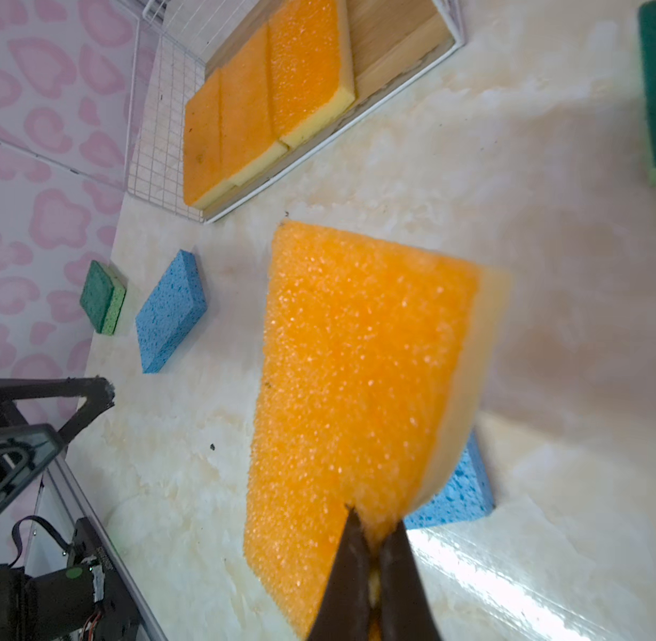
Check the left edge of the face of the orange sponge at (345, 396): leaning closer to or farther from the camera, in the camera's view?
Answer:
farther
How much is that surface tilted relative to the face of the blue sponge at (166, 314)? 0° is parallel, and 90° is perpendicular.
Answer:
10°
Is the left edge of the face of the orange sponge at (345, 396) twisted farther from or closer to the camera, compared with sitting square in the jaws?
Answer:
farther
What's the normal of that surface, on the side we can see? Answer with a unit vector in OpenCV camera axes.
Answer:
x=-0.79, y=-0.04, z=-0.61
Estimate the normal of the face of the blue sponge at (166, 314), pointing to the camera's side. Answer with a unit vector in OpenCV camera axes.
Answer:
x=-0.68, y=-0.14, z=-0.72
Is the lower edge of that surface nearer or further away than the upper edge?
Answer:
nearer
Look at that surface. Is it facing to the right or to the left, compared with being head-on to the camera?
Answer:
left
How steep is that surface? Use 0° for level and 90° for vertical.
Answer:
0°
